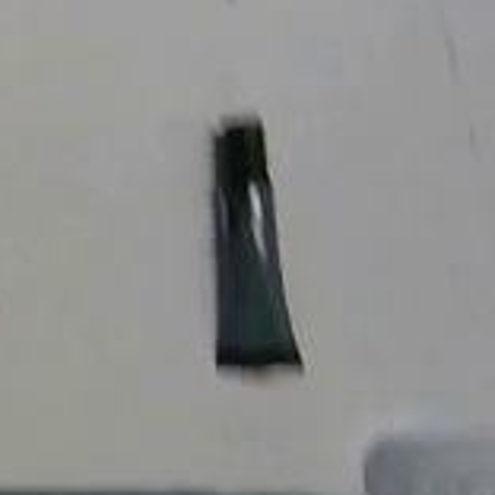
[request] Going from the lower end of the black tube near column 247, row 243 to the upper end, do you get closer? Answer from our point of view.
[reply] no
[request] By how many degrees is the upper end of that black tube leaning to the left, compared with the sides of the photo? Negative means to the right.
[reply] 5
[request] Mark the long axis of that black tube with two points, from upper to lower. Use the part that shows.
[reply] column 236, row 119 and column 256, row 369
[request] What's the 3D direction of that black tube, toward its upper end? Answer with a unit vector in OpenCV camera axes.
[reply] [-0.05, -0.99, 0.14]
